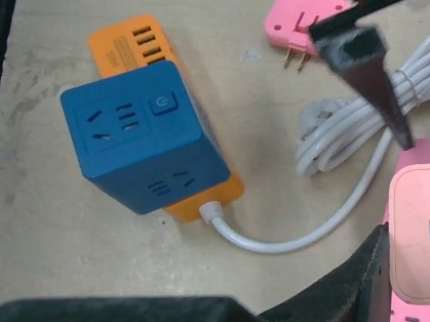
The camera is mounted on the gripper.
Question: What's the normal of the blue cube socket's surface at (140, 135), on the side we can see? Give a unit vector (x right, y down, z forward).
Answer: x=-0.26, y=-0.40, z=-0.88

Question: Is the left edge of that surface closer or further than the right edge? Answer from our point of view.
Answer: Further

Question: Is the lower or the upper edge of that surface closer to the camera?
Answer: Lower

